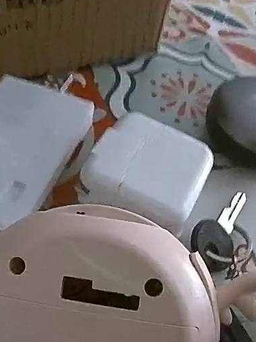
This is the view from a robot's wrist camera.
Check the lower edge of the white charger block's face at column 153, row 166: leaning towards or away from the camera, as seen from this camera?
Towards.
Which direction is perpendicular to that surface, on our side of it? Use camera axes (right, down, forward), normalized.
(0.16, -0.60, -0.78)
